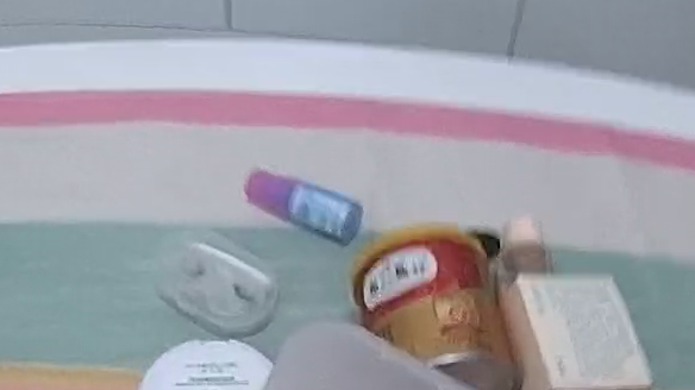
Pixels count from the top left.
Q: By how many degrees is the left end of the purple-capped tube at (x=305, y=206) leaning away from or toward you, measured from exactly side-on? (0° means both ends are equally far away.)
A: Away by 23 degrees
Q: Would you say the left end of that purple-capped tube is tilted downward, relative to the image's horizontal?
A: No
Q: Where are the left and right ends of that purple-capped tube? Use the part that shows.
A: (x=245, y=183) and (x=364, y=229)
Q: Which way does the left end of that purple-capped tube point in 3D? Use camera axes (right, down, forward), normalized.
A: [-0.88, -0.33, 0.34]
